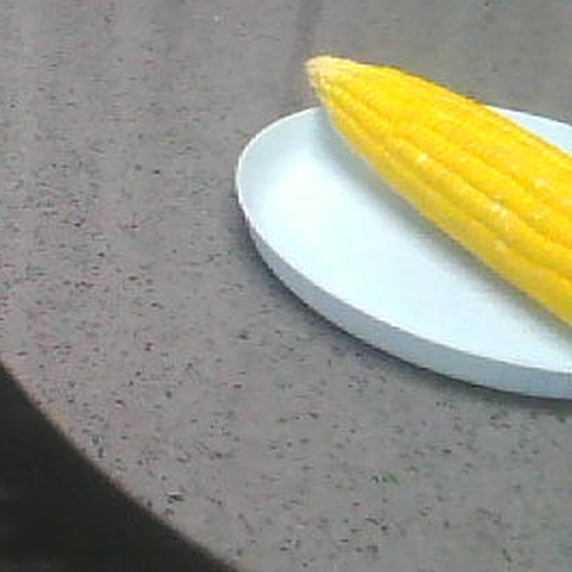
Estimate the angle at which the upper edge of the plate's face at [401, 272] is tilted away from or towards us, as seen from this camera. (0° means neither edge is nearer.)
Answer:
56 degrees away.
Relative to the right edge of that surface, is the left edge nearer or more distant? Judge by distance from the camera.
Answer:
Nearer.
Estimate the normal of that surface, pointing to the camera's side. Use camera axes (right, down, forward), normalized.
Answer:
[0.19, -0.80, -0.57]
